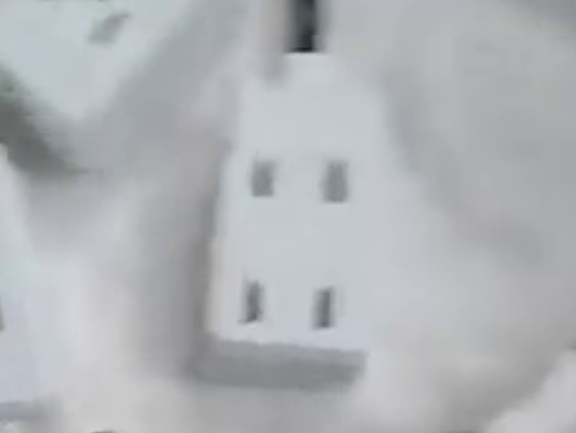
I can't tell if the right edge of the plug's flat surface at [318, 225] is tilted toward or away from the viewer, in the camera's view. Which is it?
away
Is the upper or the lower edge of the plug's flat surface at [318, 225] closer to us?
lower
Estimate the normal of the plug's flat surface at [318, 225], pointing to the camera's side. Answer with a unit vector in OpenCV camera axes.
[0.33, -0.42, -0.84]
